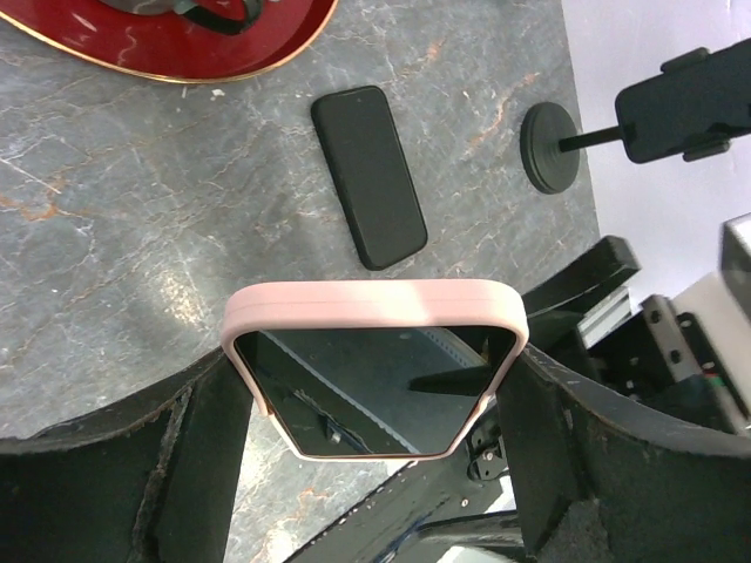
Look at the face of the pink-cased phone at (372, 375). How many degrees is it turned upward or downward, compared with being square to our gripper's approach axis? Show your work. Normal (right, down, forward): [0.00, 0.82, -0.57]
Fingers: [0.01, -0.77, 0.64]
Result: Downward by 5°.
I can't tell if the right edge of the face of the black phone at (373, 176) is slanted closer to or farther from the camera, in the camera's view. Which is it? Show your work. Normal (right, down, forward): [0.60, 0.02, -0.80]
Result: Farther from the camera.
